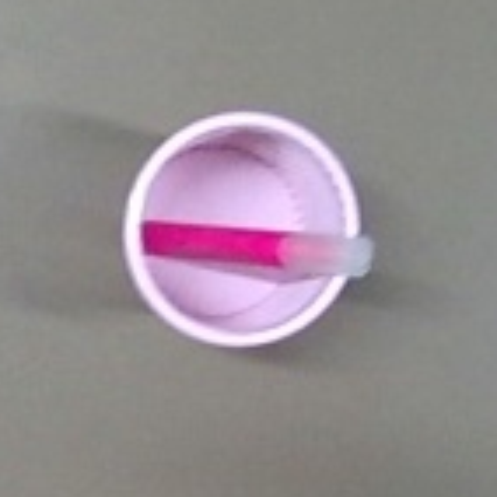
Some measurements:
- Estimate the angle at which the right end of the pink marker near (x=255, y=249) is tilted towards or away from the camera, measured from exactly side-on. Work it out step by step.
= Ends: right (x=372, y=262); left (x=140, y=237)
Axis, left to right (right, down, forward): [0.74, 0.09, -0.67]
Result: Towards the camera by 42°.
